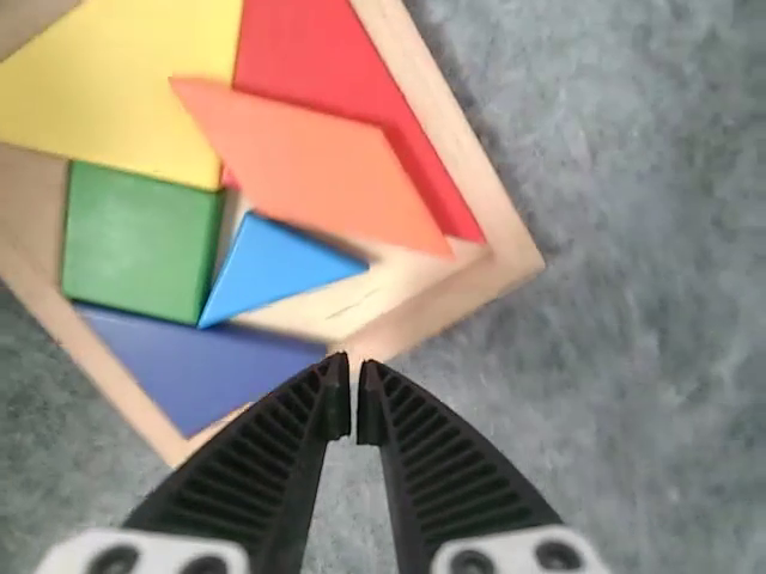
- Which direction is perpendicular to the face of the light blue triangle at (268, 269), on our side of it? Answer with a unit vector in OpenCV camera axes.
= (0.00, 0.30, -0.95)
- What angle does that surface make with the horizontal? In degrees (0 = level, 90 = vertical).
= 1 degree
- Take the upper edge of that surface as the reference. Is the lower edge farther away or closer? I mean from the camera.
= Farther away
